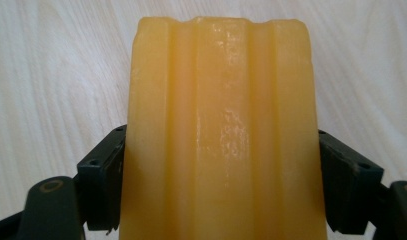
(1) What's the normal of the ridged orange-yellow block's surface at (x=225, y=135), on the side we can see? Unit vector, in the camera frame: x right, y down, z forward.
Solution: x=0.05, y=-0.18, z=-0.98
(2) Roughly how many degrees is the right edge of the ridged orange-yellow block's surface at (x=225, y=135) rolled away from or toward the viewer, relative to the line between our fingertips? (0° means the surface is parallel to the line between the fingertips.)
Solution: 0°
